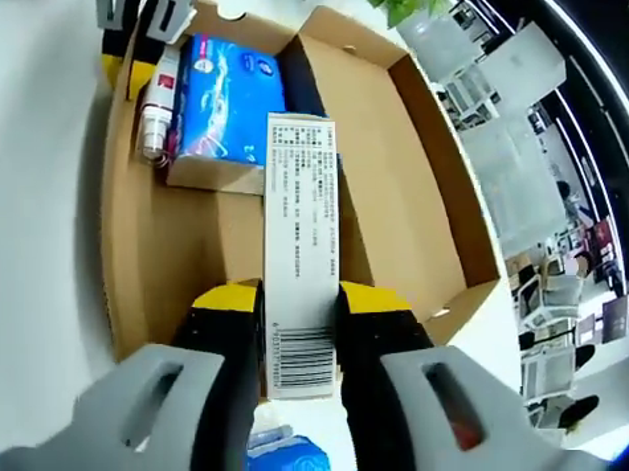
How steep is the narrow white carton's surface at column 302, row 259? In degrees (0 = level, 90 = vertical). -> 31 deg
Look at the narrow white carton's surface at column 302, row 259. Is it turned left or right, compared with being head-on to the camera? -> right
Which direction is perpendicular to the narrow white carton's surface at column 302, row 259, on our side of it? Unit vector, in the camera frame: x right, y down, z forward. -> [0.22, 0.03, -0.98]
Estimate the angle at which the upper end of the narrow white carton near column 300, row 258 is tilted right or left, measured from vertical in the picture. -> right by 1 deg
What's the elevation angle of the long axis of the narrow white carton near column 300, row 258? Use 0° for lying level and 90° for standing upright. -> 17 deg
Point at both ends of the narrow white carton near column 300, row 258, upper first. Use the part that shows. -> column 301, row 113 and column 298, row 399
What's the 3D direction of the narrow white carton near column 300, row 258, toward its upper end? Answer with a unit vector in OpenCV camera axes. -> [0.00, -1.00, -0.02]
